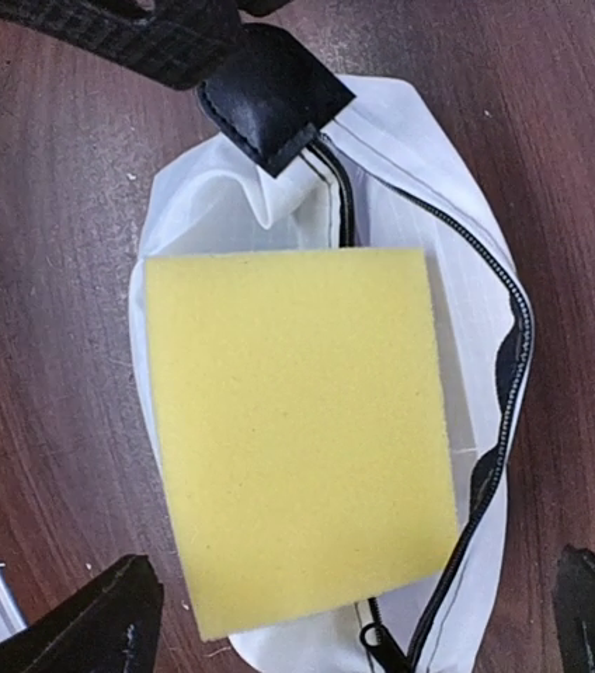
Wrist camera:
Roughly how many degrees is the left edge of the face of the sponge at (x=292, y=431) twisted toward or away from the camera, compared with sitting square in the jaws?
Toward the camera by 21 degrees.
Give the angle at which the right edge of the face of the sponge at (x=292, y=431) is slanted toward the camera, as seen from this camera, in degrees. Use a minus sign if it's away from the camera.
-13
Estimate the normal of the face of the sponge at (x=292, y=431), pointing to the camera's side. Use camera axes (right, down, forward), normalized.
[0.24, -0.12, -0.96]
